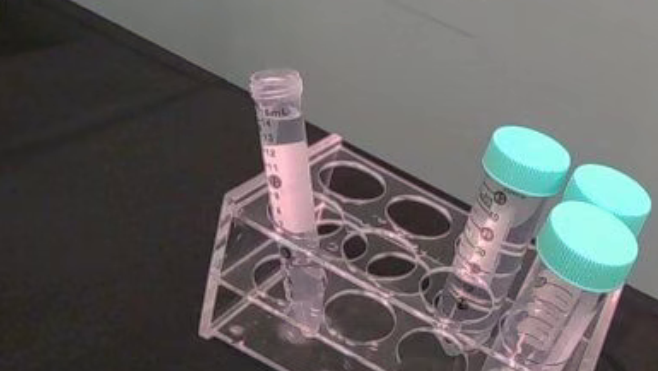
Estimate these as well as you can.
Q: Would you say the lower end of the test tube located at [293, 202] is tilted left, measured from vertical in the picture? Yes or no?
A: No.
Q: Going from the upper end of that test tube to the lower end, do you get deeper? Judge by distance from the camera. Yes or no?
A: Yes.
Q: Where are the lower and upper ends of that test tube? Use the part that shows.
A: [312, 336] and [274, 69]
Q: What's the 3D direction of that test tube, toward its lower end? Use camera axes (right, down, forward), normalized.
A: [0.11, 0.91, 0.40]
